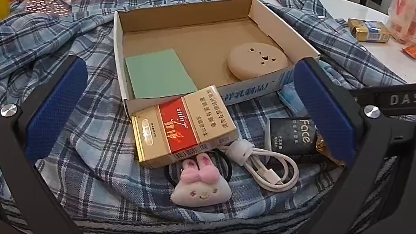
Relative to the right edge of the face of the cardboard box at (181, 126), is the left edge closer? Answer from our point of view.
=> No.
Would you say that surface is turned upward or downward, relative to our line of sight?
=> Upward.
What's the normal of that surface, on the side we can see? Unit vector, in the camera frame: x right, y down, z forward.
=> [-0.18, -0.48, -0.86]
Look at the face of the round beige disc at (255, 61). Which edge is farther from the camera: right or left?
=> The right edge.
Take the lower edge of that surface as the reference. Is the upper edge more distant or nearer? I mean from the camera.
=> More distant.
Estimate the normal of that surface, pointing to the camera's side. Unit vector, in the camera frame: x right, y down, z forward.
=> [0.07, -0.61, -0.79]
